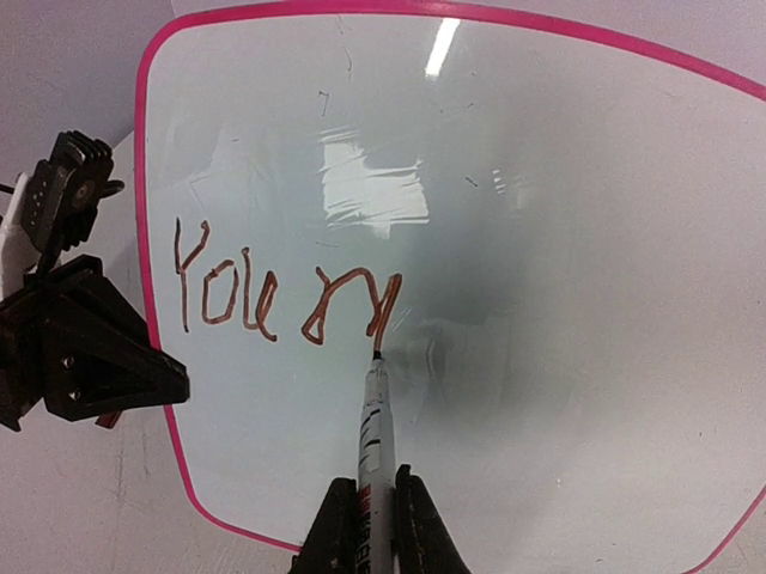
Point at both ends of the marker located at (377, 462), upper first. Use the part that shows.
(376, 352) and (377, 573)
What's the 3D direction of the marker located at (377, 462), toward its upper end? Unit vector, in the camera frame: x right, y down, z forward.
x=-0.02, y=-0.18, z=0.98
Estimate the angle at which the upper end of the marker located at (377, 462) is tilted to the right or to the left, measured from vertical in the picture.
0°
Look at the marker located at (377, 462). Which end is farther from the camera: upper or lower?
upper
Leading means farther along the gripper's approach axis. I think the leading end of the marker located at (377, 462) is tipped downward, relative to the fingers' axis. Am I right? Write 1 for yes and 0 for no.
1
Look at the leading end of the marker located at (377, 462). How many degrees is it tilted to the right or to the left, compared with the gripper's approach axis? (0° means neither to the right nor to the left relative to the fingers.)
0°
